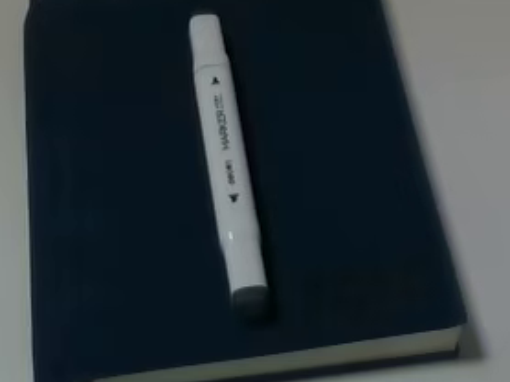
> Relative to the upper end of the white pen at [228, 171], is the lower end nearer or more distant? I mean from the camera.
nearer
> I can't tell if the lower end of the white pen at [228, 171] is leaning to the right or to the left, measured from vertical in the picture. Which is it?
to the right
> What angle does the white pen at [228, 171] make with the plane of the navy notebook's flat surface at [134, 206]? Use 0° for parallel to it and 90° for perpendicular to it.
1°
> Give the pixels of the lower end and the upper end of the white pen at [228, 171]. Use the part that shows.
[253, 319] and [202, 14]
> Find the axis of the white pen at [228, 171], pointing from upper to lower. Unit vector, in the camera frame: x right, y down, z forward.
x=0.14, y=0.73, z=-0.67
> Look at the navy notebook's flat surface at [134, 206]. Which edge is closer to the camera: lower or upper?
the lower edge
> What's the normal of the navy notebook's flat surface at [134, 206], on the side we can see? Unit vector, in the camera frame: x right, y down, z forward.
x=-0.05, y=-0.66, z=-0.75
